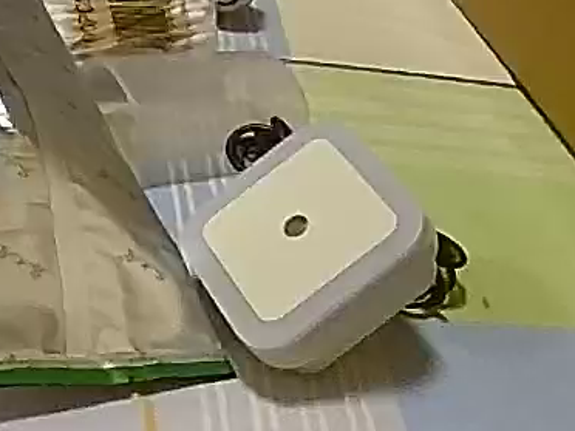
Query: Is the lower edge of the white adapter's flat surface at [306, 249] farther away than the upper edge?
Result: no
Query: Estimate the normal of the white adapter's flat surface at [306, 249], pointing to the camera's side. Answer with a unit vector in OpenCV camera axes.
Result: x=-0.28, y=-0.49, z=-0.82
